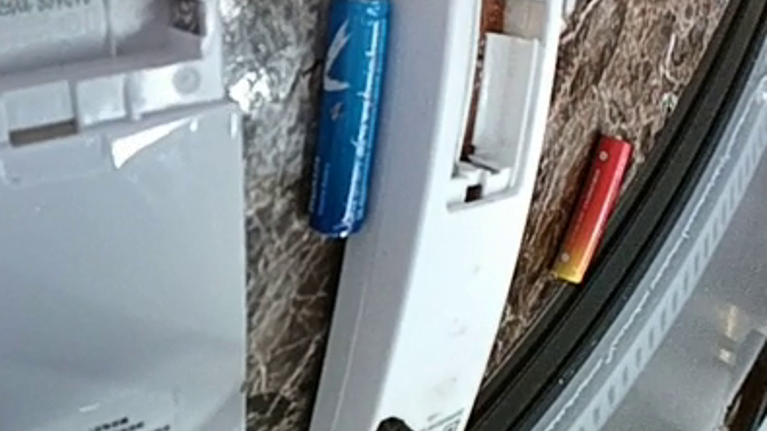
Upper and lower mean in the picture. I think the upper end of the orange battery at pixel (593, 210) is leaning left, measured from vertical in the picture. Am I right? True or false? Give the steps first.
Ends: upper (618, 138); lower (565, 281)
Result: False

